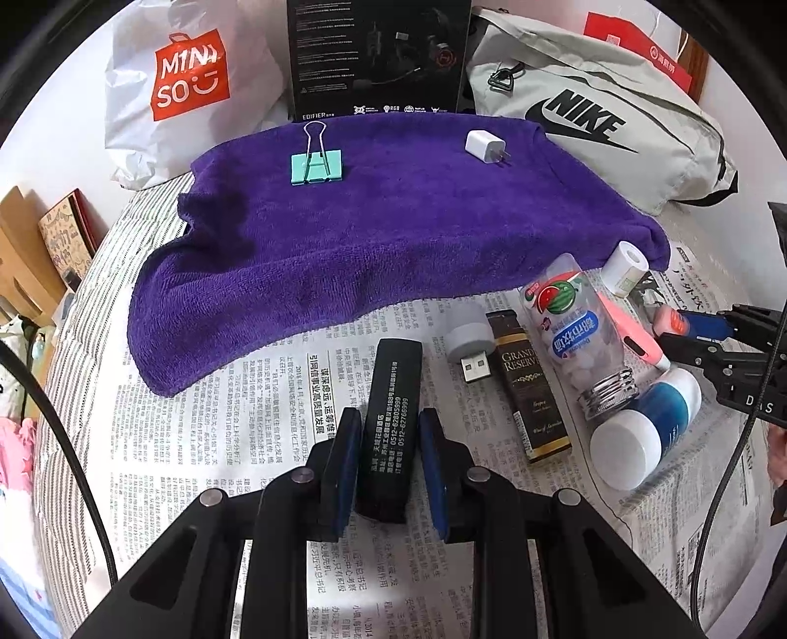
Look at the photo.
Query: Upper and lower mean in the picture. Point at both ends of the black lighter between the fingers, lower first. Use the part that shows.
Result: column 379, row 522 and column 401, row 338
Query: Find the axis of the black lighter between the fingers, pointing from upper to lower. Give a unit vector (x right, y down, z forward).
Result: [-0.11, 0.81, -0.57]
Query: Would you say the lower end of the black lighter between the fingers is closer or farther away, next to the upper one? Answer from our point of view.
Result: closer
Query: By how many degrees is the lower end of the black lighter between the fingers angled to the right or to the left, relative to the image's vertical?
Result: left by 7°
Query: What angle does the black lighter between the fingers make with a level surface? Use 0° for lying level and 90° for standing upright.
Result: 2°
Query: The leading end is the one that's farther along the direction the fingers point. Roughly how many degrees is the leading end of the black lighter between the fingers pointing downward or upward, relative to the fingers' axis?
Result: up by 44°
